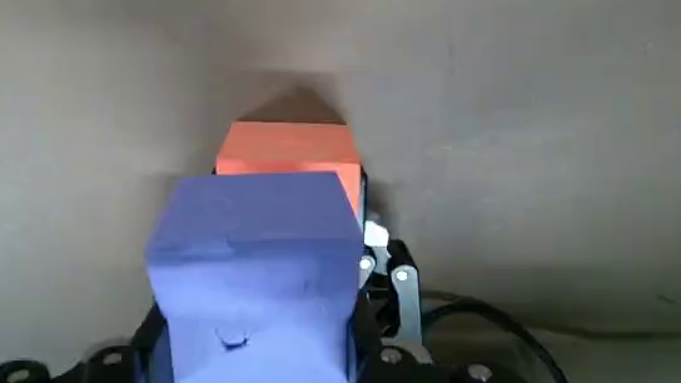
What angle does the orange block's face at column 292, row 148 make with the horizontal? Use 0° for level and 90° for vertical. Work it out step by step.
Normal (right, down, forward): (0.09, -0.89, -0.44)
Up: (0.06, 0.41, -0.91)
Result: 88°
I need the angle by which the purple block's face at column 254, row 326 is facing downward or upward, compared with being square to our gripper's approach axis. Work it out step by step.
Normal (right, down, forward): (0.15, 0.37, -0.92)
Fingers: (-0.09, -0.22, 0.97)
Result: 9° downward
